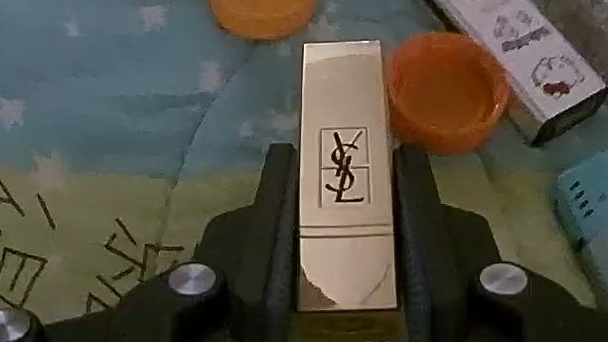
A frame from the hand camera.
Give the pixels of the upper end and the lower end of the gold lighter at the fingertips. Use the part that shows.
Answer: (x=344, y=41) and (x=345, y=311)
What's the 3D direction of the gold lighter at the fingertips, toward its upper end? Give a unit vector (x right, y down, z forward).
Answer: [0.03, -0.91, 0.42]
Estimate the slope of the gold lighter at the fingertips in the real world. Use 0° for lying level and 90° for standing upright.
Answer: 2 deg
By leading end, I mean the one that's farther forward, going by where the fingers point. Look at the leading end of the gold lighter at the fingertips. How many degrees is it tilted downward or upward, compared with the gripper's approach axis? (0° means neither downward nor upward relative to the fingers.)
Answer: 34 deg up
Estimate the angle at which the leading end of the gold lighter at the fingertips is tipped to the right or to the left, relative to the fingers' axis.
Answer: 0 deg
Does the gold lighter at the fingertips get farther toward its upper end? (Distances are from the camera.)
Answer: yes
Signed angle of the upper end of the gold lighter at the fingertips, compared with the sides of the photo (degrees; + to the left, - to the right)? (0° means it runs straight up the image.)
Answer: 0
